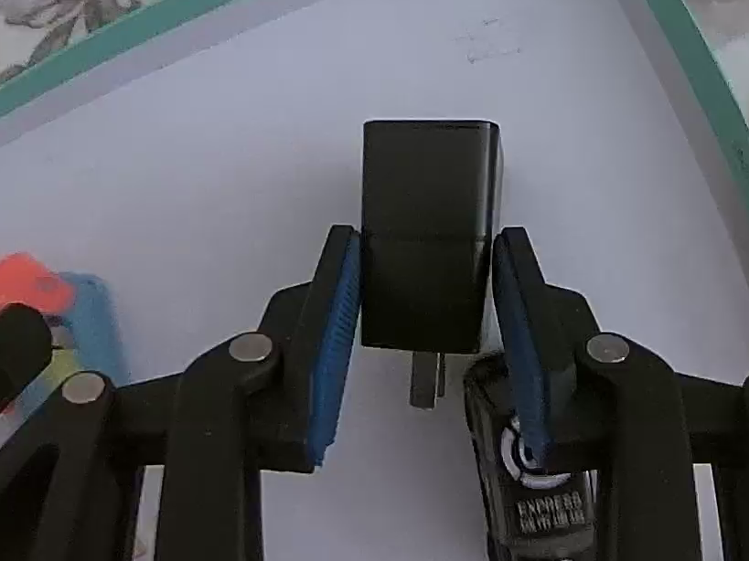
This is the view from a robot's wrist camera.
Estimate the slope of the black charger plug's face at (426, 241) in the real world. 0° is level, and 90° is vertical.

10°

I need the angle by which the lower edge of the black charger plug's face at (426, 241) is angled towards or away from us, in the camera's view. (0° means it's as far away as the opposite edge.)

4° away from us

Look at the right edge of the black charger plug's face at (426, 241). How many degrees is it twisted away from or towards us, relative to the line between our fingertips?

9° towards us

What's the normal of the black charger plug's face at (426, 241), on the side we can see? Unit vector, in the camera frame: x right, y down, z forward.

[-0.22, 0.13, -0.97]

